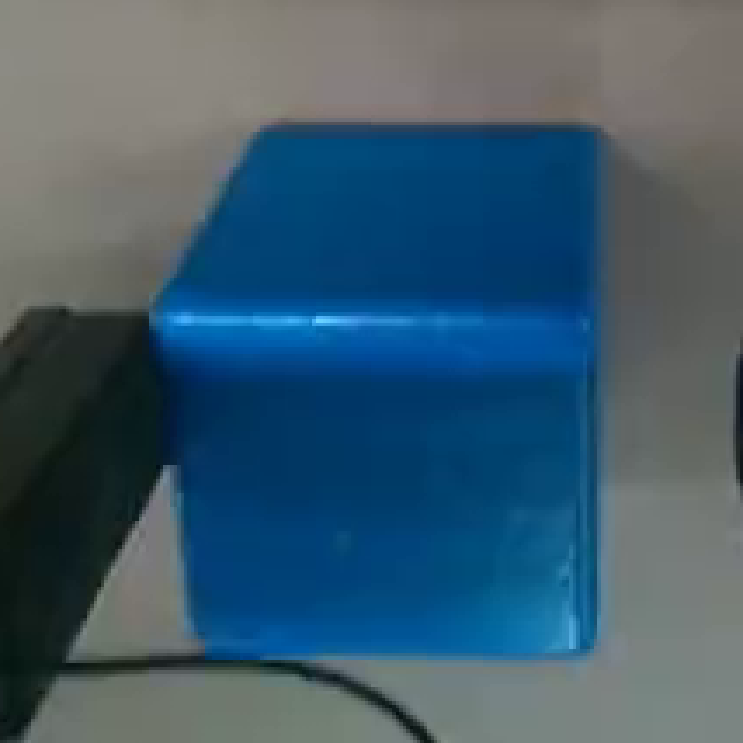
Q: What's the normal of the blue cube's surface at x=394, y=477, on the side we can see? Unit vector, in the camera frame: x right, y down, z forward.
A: [-0.14, 0.55, -0.82]
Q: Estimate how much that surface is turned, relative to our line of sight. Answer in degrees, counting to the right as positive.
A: -9
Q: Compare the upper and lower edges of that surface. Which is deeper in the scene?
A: Lower.
